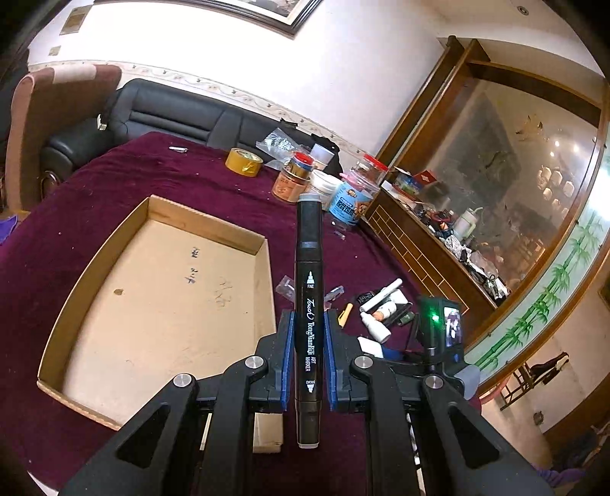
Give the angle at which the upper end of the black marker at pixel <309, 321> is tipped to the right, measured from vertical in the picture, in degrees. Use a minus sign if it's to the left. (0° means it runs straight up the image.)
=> 1
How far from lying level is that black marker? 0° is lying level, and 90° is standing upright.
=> 39°
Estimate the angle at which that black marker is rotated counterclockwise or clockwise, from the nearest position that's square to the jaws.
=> 0°
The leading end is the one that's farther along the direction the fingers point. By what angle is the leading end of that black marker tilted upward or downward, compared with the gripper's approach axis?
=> 63° up
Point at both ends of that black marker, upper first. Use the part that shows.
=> <310, 193> and <307, 448>
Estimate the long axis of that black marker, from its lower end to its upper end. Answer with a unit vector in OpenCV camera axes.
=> x=0.01, y=-0.97, z=0.24
